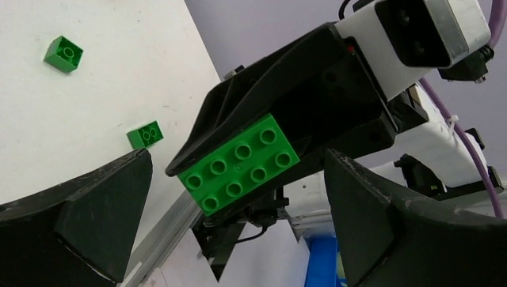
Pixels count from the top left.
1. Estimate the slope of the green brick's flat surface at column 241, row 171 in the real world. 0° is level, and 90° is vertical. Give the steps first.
Normal (right, down, forward): (0.05, 0.26, -0.97)
Up: (0.88, -0.23, -0.43)
Result: 67°
